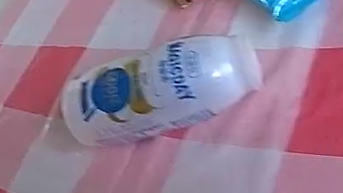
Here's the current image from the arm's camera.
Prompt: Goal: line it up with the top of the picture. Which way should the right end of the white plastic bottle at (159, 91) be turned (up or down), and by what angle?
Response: turn it down by 18 deg

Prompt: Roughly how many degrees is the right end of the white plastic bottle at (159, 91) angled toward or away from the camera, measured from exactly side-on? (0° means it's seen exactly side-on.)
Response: toward the camera by 21 deg

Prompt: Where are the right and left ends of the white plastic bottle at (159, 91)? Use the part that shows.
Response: (257, 57) and (60, 122)

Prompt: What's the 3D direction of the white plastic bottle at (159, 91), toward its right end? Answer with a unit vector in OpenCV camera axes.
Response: [0.90, -0.30, -0.33]

